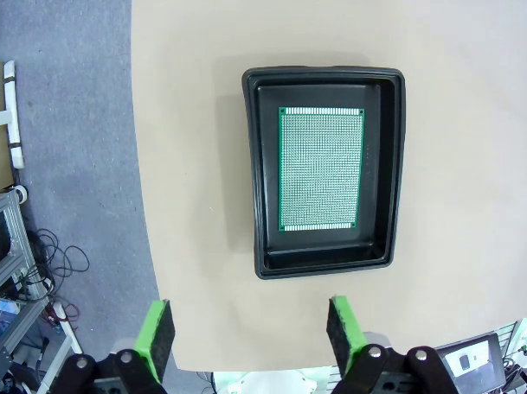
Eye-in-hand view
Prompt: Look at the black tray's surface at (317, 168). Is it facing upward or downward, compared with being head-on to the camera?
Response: Down

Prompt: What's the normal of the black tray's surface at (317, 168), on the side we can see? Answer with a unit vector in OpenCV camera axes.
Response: x=0.05, y=0.34, z=-0.94

